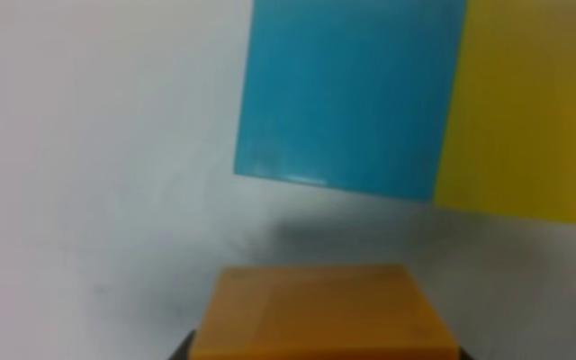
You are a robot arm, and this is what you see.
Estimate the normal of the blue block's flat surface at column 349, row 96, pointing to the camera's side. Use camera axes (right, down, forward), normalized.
[-0.12, 0.04, -0.99]
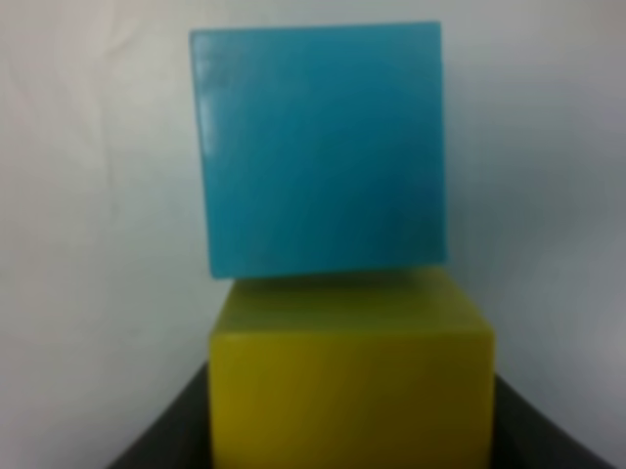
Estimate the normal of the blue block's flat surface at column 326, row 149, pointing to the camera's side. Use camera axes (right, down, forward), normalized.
[0.07, 0.16, -0.98]
